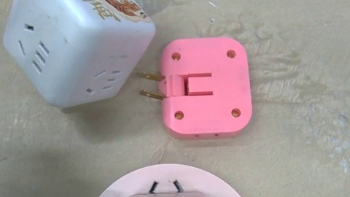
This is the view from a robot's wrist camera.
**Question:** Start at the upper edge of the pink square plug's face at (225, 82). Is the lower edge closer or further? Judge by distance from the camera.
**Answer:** closer

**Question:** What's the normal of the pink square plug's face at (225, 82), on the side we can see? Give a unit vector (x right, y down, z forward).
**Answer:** x=0.00, y=-0.36, z=-0.93

